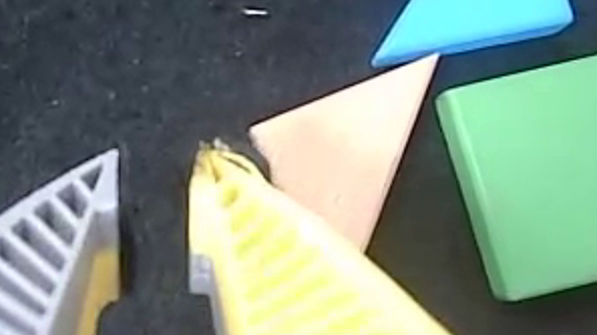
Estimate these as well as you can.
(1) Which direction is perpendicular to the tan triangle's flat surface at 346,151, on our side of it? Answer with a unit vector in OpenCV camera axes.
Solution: [0.04, -0.10, -0.99]
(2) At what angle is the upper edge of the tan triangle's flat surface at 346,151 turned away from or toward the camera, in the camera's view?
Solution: Away from the camera by 7 deg
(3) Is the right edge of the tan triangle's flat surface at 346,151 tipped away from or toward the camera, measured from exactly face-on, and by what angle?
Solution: Away from the camera by 5 deg
